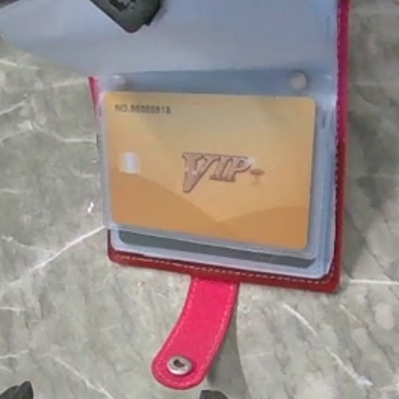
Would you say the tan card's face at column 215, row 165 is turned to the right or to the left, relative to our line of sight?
Left.
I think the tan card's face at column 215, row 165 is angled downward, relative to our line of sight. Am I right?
Yep.
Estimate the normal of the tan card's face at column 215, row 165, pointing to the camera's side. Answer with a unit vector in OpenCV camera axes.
(-0.43, 0.24, -0.87)
